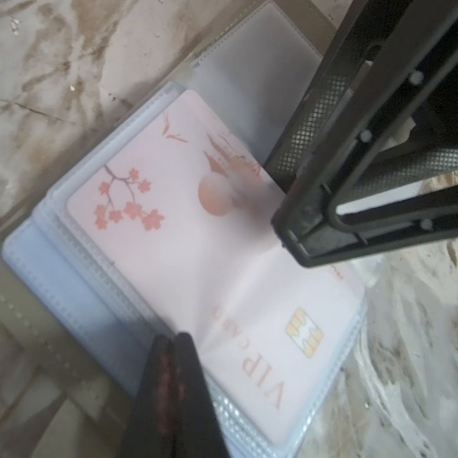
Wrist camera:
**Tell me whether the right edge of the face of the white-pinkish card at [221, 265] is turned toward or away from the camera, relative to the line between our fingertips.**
away

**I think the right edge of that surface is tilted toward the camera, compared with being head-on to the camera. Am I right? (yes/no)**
no

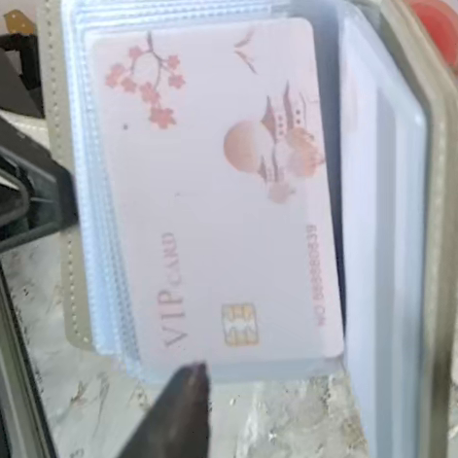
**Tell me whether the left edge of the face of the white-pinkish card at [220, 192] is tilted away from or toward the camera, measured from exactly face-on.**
away

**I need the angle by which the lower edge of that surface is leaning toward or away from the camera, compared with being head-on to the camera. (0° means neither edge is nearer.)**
27° away

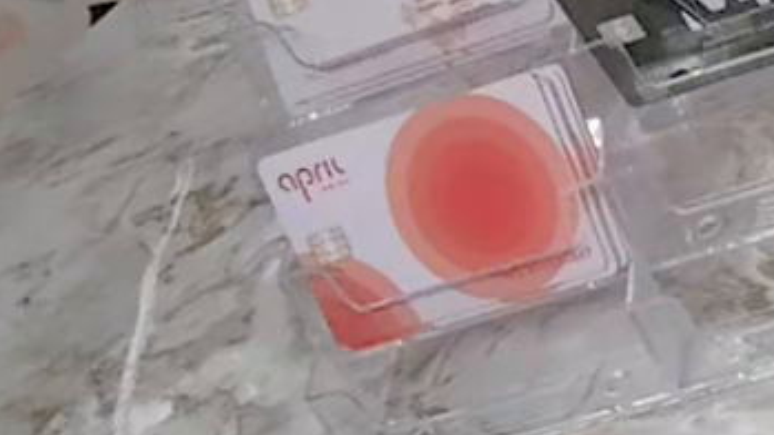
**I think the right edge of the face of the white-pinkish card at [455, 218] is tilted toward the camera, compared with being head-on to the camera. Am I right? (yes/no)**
yes

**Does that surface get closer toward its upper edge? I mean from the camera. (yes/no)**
yes

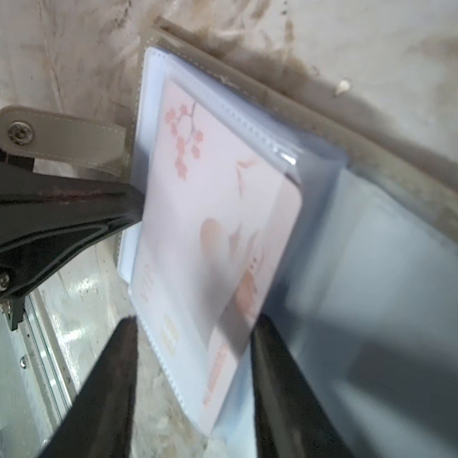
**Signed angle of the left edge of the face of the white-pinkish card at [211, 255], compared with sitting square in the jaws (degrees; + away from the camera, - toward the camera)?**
53

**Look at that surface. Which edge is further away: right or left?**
left

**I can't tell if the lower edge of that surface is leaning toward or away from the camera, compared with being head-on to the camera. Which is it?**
away

